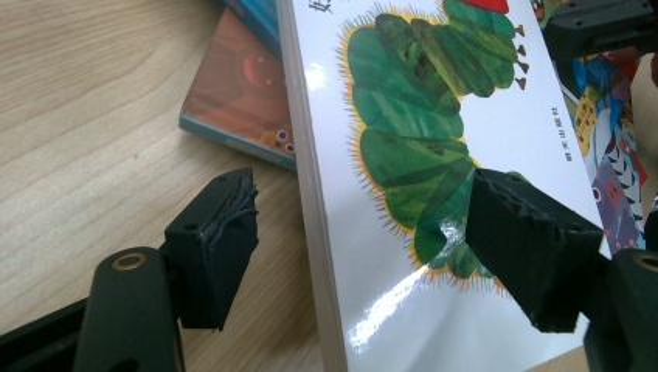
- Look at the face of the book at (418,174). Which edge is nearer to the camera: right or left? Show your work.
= Normal (right, down, forward): (0.39, -0.23, -0.89)
Result: the left edge
